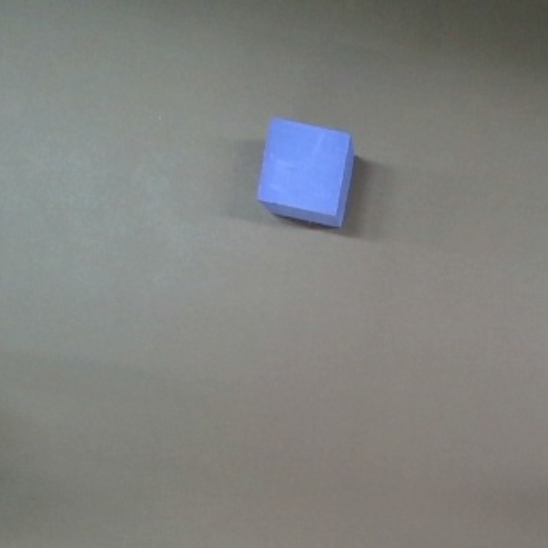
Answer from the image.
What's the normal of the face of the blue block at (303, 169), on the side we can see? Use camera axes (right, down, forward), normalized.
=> x=-0.15, y=-0.04, z=-0.99
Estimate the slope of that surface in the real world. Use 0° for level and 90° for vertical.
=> 2 degrees
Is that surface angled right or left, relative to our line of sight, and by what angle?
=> Left by 6 degrees
